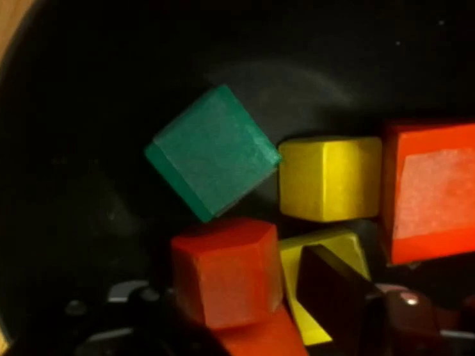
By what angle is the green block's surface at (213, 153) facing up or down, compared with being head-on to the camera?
Down by 6 deg
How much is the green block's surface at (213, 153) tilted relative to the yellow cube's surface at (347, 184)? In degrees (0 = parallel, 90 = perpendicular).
0 deg
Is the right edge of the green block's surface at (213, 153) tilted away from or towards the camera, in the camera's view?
Away
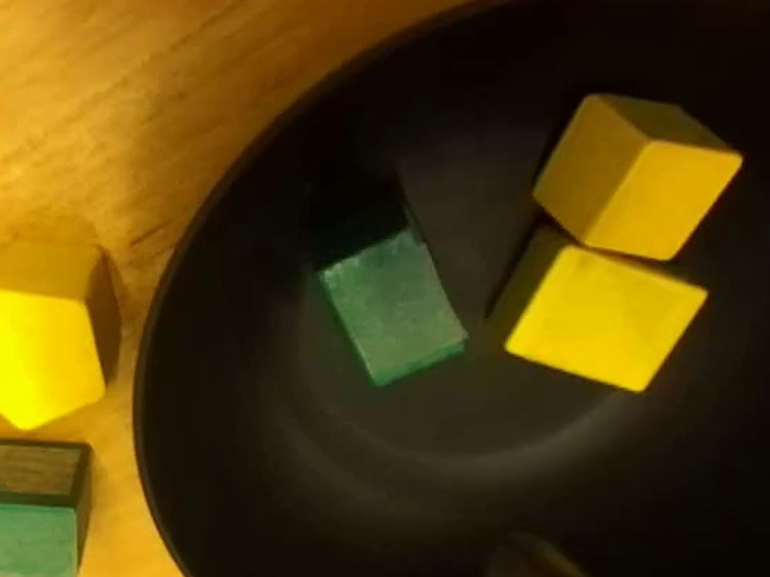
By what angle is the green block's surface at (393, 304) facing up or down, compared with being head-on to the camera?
Down by 21 deg
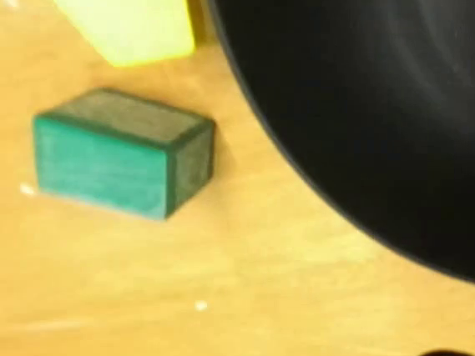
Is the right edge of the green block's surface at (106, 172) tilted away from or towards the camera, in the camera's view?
Towards
